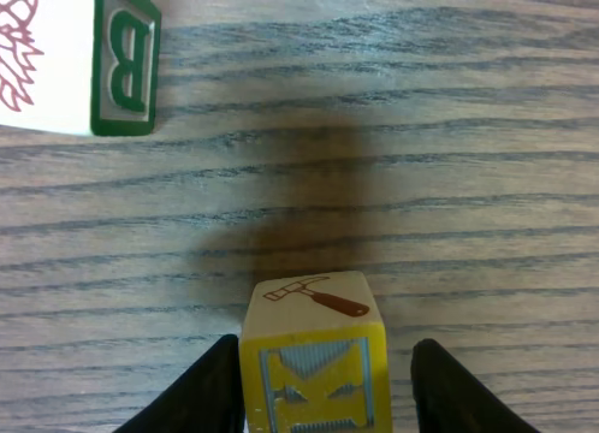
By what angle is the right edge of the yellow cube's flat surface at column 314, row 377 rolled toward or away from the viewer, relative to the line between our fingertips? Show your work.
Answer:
Normal (right, down, forward): [-0.04, 0.08, -1.00]
Line between the fingertips: [0.99, 0.01, -0.11]
Result: 4 deg away from the viewer.
